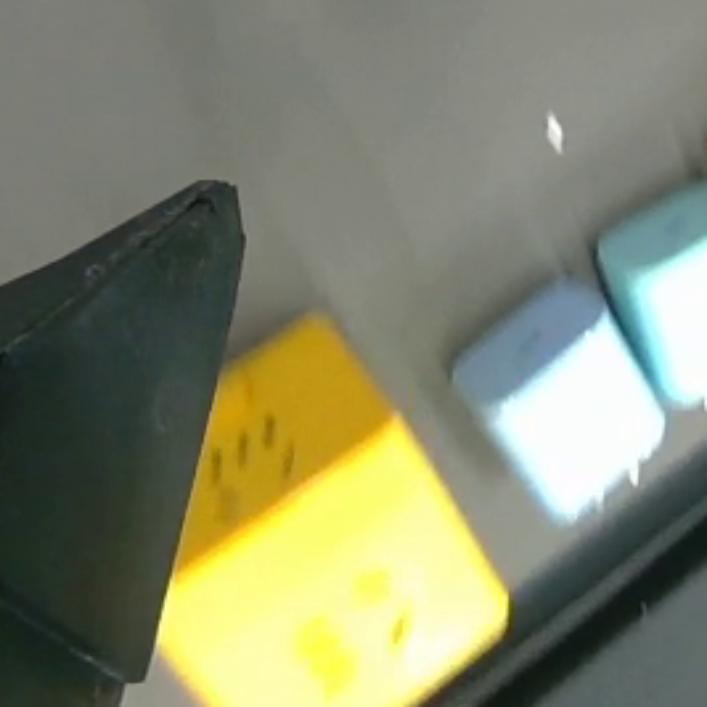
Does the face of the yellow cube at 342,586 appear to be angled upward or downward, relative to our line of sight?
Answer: down
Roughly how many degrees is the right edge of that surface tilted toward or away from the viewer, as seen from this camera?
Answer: away by 22 degrees
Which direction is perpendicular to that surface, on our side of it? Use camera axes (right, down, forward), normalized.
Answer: x=0.31, y=0.38, z=-0.87
